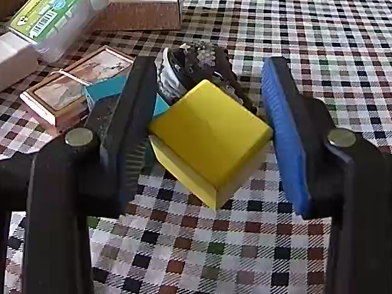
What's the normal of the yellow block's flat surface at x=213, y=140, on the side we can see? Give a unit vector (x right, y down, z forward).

x=-0.03, y=-0.32, z=-0.95

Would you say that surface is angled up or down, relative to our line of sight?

Up.

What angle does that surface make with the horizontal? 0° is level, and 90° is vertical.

23 degrees.

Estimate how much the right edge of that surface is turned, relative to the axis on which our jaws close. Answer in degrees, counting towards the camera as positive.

1

